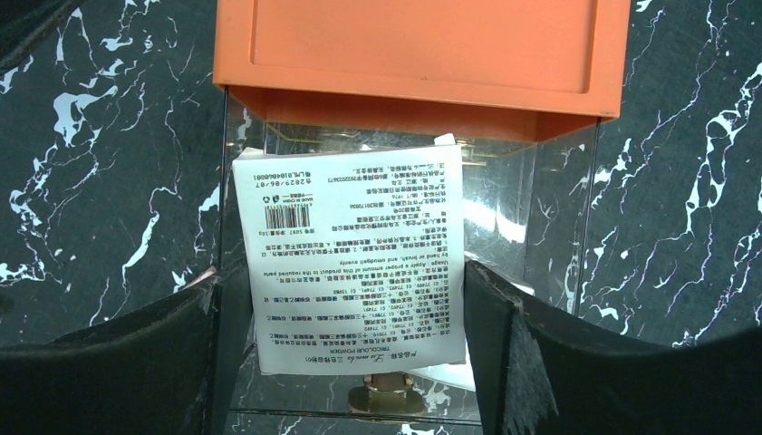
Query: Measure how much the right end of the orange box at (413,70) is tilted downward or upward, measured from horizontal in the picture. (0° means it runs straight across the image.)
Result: 3° down
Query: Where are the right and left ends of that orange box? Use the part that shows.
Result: (628,80) and (211,61)
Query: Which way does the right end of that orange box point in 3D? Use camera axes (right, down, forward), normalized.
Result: [1.00, 0.04, 0.02]
